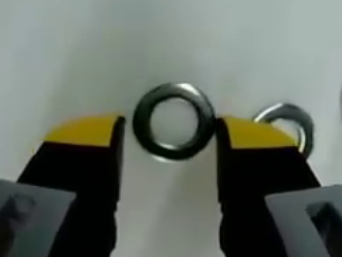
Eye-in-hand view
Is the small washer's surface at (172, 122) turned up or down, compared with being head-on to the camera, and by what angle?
down by 8°

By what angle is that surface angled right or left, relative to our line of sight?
right by 1°

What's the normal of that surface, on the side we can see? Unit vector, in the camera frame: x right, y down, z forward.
x=0.01, y=0.15, z=-0.99

